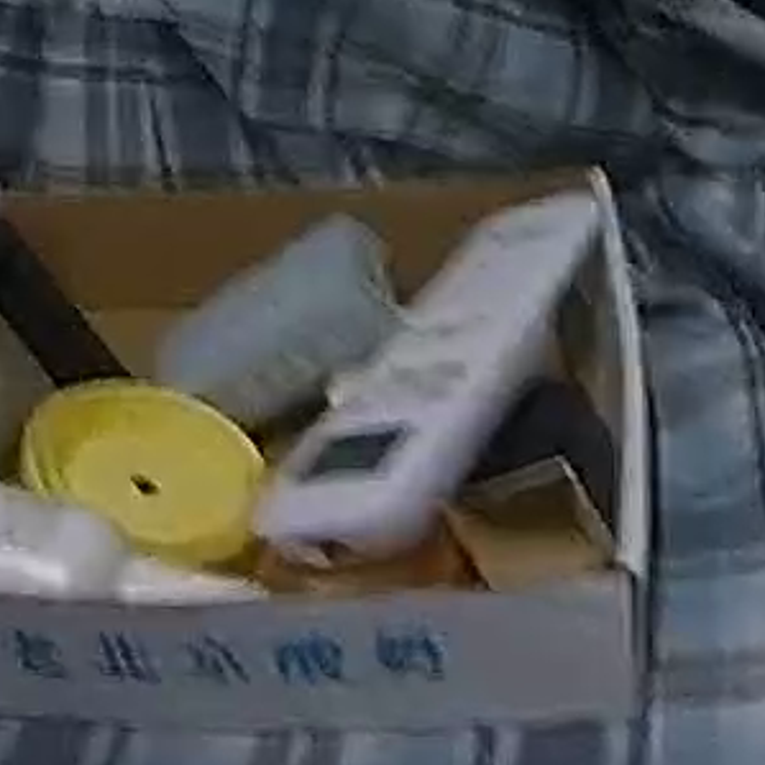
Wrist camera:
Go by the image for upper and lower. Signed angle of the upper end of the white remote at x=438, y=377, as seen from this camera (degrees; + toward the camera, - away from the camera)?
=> -49
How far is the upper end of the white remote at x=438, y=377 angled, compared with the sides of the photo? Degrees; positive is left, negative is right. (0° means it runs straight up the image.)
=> -35
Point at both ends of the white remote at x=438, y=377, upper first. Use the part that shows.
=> x=574, y=182 and x=300, y=569
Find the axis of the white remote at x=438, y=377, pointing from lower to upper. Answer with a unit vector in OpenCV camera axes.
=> [0.41, -0.56, 0.72]
